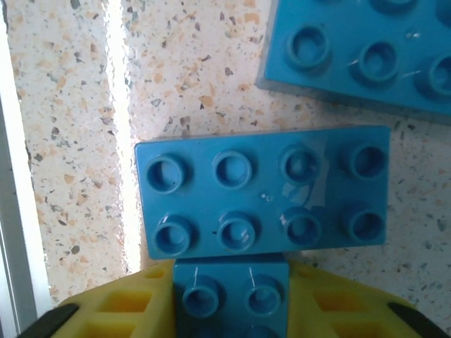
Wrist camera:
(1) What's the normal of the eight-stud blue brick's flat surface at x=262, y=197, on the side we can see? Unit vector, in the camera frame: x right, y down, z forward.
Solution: (0.00, 0.16, -0.99)
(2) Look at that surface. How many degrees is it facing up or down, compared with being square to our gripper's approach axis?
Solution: 17° up
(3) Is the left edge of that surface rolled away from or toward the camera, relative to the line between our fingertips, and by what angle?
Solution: 0°
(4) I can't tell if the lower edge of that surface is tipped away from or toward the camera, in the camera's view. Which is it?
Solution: away
